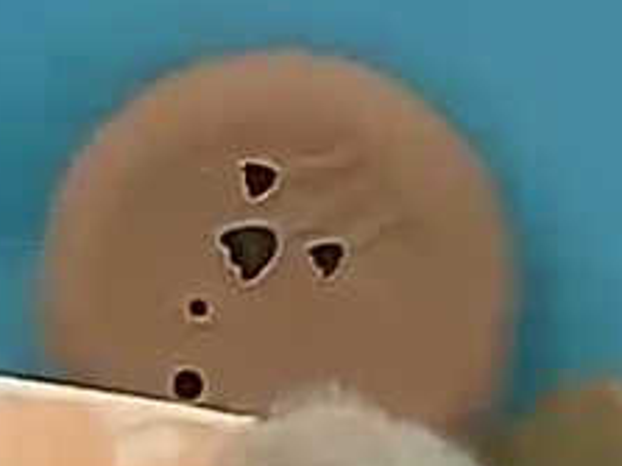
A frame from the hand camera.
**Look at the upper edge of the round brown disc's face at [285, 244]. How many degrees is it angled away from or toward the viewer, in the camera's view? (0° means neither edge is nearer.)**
2 degrees away from the viewer

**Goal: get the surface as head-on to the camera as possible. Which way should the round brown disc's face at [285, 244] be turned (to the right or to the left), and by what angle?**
turn it 2 degrees to the left

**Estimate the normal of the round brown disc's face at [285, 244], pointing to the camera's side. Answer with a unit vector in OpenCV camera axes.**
[0.04, -0.04, -1.00]

